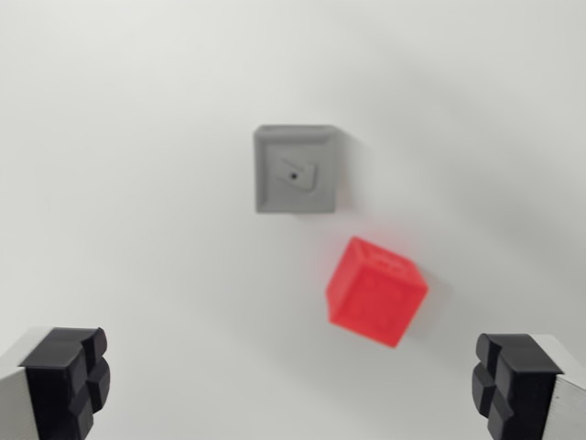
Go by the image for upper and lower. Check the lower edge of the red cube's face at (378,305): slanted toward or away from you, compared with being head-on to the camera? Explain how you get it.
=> Normal (right, down, forward): (-0.01, 0.24, -0.97)
Result: Away
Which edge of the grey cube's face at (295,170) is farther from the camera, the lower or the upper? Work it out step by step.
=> Normal (right, down, forward): (0.02, 0.27, -0.96)
Result: Lower
